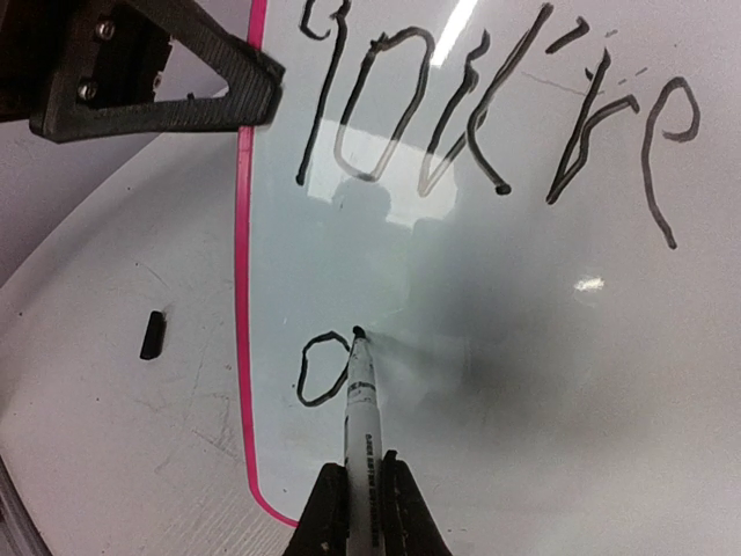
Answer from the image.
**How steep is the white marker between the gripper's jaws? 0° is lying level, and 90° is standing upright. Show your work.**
Ends: upper (359, 327); lower (366, 555)
Axis, lower to upper (right, down, forward): [-0.04, -0.44, 0.90]
Up: [-0.07, -0.55, -0.83]
Result: 30 degrees

